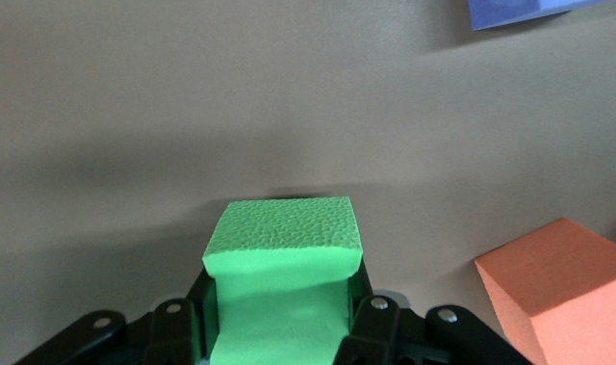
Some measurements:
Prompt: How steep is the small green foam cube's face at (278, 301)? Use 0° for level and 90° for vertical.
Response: 4 deg

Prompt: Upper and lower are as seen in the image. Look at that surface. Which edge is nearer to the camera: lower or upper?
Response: The upper edge

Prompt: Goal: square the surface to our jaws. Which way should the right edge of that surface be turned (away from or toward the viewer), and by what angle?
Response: 0 deg

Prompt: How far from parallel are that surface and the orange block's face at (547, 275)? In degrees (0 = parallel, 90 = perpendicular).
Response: 86 deg

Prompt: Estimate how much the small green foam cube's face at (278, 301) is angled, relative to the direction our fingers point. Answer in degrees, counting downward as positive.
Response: -2

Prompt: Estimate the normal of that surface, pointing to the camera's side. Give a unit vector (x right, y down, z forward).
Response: (0.01, 0.20, -0.98)

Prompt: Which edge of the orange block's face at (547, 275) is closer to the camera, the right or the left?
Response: The right edge

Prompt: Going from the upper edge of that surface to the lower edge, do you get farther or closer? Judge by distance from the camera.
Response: Closer

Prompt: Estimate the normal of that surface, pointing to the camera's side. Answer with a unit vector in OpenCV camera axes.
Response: (-0.43, -0.87, -0.26)

